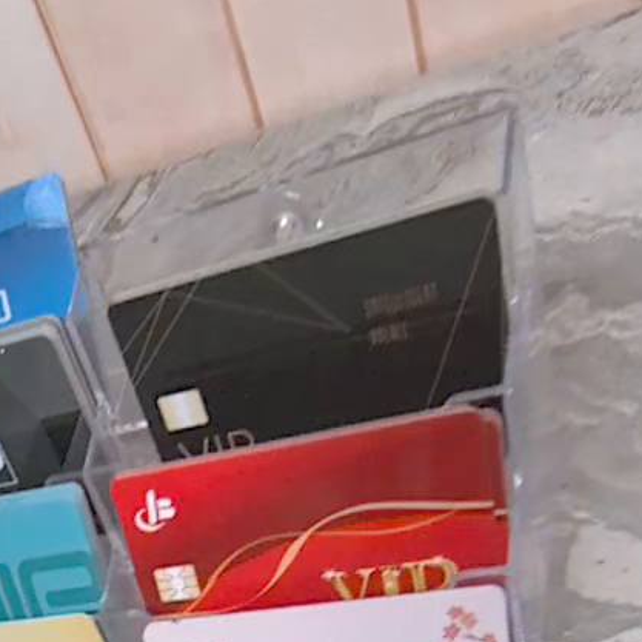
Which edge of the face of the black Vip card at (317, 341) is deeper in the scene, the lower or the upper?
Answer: lower
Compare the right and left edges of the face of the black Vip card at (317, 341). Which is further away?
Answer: left
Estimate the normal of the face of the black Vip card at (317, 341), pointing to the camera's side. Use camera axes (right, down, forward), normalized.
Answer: (-0.19, 0.47, -0.86)
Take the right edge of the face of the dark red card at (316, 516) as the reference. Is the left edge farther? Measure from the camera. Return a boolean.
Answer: true
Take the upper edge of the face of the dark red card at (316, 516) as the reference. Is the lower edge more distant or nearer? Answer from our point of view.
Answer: more distant
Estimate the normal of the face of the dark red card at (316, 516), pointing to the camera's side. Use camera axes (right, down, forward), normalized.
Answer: (-0.24, 0.29, -0.93)
